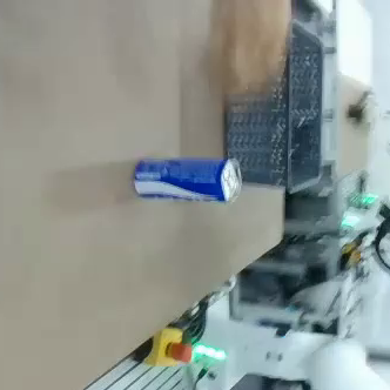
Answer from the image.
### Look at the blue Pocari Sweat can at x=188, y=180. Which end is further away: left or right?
left

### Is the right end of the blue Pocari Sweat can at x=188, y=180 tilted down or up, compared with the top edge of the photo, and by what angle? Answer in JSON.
{"direction": "down", "degrees": 1}

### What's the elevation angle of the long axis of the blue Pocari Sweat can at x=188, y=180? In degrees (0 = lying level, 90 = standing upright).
89 degrees

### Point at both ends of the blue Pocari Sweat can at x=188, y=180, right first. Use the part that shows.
x=241, y=182 and x=134, y=179

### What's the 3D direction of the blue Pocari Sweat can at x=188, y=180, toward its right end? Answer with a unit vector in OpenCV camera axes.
(0.87, 0.04, -0.49)

